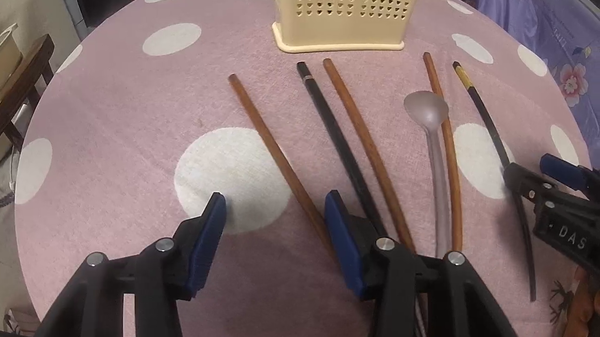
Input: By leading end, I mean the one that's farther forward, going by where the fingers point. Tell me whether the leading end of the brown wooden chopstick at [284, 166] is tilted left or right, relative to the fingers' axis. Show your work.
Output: Ends: upper [230, 75]; lower [338, 255]
Axis, lower to upper (right, down, forward): [-0.48, -0.77, 0.42]
Fingers: [-0.10, -0.40, 0.91]
Result: left
